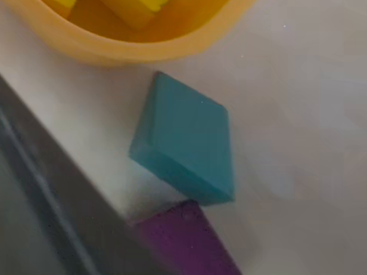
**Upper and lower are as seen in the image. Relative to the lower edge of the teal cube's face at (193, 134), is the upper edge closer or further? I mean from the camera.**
further

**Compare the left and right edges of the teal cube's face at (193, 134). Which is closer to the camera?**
left

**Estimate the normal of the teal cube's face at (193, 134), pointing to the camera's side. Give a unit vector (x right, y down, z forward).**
(0.47, -0.72, -0.50)

